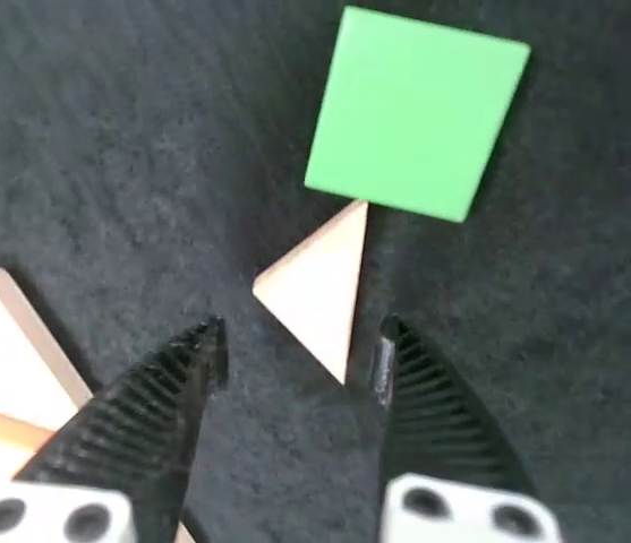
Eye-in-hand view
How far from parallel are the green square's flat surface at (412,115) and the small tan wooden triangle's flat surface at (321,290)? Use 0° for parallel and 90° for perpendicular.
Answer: 2 deg
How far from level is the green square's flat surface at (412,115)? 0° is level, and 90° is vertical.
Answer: 4 deg
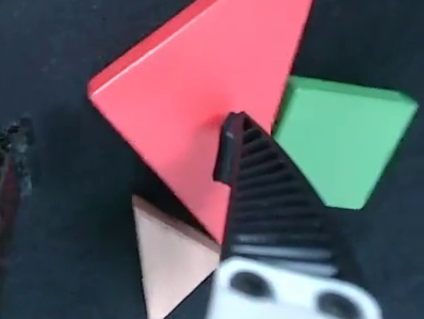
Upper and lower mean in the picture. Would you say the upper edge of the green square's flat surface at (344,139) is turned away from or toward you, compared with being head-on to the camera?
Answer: toward me
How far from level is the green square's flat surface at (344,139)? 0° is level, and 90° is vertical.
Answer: 2 deg
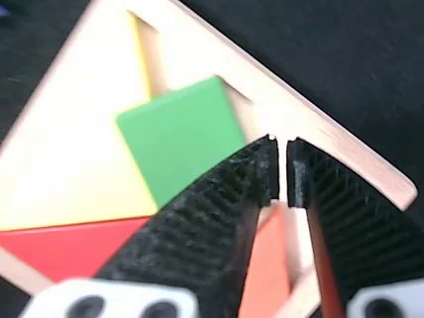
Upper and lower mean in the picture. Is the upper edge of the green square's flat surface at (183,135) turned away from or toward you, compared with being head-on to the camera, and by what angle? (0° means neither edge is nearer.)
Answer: toward me by 19 deg
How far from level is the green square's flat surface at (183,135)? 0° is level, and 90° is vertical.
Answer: 3 deg
